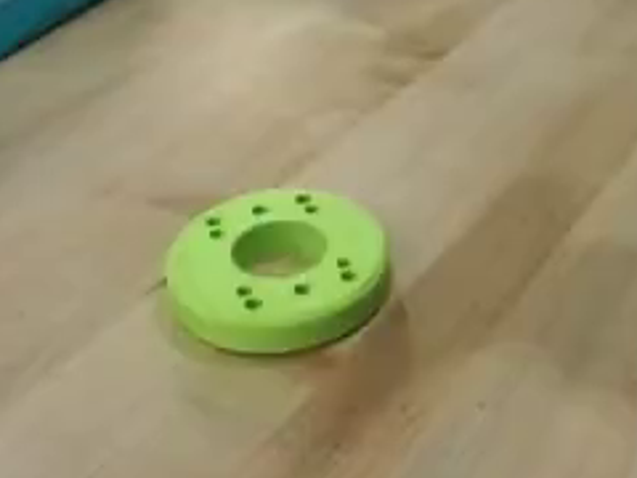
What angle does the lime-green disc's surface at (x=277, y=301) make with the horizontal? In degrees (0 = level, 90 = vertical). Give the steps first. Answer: Normal (right, down, forward): x=-0.09, y=-0.77, z=-0.63
Up: x=-0.09, y=-0.78, z=-0.62
Result: 0°.
